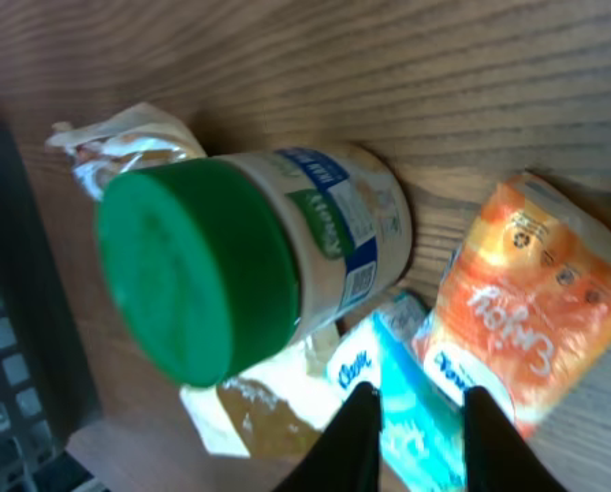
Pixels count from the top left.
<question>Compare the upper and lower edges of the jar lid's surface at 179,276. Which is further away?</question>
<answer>lower</answer>
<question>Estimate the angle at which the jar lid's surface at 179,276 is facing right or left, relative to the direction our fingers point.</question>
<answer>31° left</answer>
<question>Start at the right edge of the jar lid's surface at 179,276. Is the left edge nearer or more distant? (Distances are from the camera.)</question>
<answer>more distant</answer>
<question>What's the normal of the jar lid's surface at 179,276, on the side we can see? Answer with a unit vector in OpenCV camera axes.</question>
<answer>[-0.72, 0.27, -0.64]</answer>
